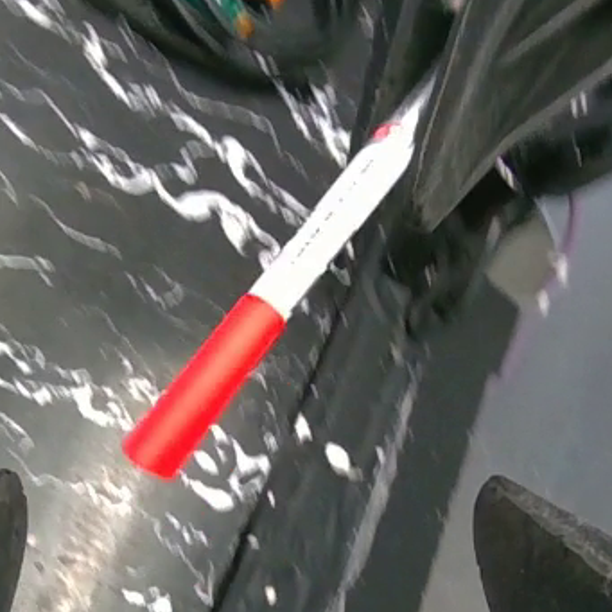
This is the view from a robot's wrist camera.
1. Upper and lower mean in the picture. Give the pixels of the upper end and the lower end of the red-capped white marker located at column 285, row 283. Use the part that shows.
column 440, row 85 and column 141, row 469
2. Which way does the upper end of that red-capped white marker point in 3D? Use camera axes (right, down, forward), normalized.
x=0.57, y=-0.75, z=0.33
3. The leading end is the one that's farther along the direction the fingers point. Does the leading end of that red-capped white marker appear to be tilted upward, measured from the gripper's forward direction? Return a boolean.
true
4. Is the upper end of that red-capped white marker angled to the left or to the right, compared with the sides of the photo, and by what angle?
38 deg to the right
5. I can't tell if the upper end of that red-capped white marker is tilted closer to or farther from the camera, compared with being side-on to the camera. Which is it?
farther from the camera
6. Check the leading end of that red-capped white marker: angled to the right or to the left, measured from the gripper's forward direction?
to the right
